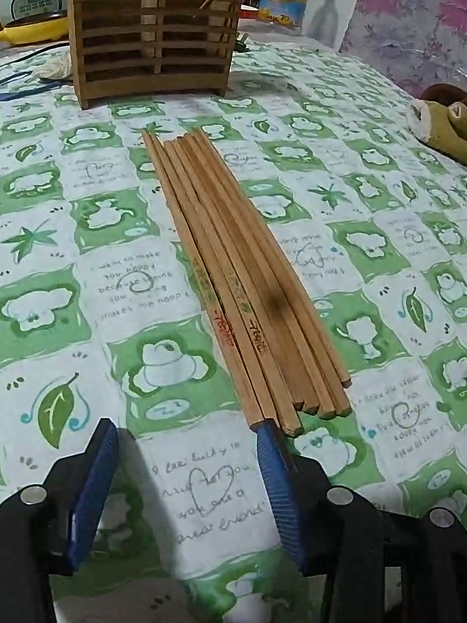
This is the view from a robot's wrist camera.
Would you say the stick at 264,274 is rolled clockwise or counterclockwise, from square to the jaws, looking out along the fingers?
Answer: counterclockwise
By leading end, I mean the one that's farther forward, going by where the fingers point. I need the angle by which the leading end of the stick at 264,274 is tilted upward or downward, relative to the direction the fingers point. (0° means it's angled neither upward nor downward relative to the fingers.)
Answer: 46° upward
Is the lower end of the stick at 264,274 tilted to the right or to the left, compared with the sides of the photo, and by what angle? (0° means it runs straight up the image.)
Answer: 26° to the right
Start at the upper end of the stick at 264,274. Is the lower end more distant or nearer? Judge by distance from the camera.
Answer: nearer
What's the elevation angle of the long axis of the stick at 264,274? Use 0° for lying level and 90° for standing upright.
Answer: 0°
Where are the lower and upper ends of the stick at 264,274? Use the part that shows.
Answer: 327,418 and 189,135
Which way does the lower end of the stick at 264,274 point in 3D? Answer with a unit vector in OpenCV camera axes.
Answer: x=0.32, y=0.82, z=-0.48
